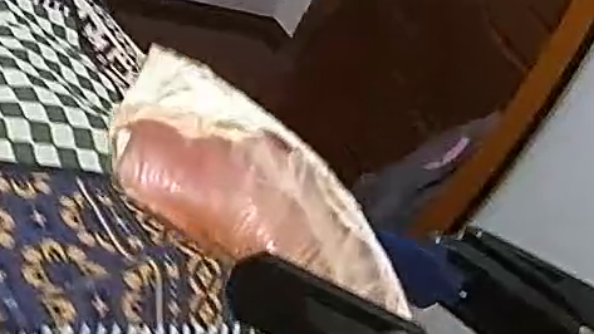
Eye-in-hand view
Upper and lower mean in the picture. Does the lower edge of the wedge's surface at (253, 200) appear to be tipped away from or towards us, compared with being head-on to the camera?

Towards us.

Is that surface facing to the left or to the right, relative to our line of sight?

To the right.

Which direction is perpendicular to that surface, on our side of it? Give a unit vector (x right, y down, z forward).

[0.58, -0.33, -0.74]

